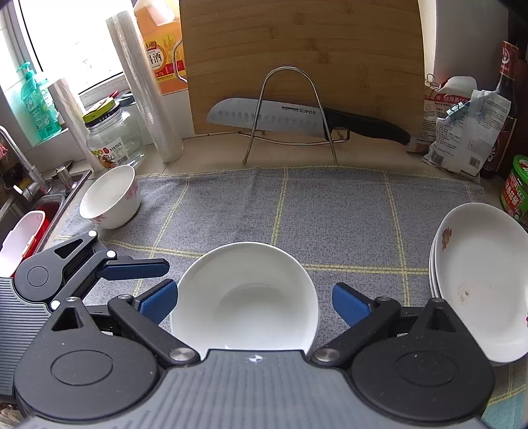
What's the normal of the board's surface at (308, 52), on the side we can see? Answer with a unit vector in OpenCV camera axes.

(-0.19, 0.49, -0.85)

